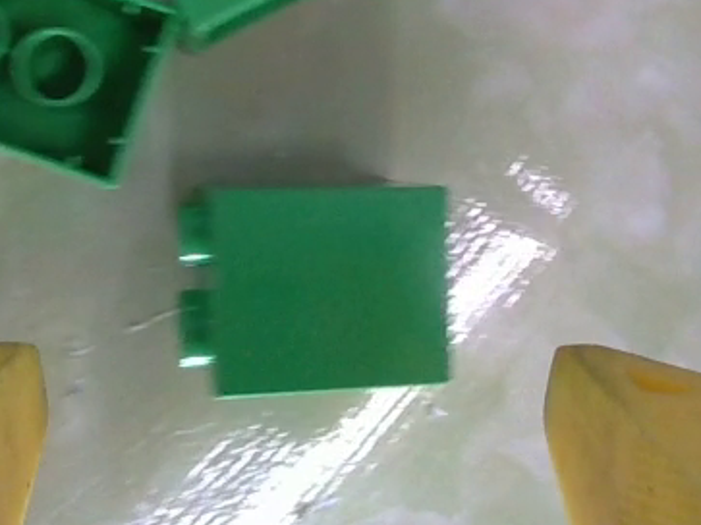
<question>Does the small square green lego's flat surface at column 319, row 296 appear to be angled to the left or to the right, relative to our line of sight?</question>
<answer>To the right.</answer>
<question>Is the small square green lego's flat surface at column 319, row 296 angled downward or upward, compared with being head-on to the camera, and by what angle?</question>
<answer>Downward by 9°.</answer>
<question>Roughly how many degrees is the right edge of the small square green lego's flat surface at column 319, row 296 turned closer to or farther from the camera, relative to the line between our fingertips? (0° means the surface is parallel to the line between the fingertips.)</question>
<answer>Farther from the camera by 11°.</answer>
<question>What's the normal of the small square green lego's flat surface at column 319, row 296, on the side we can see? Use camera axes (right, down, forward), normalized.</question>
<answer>(0.26, 0.11, -0.96)</answer>
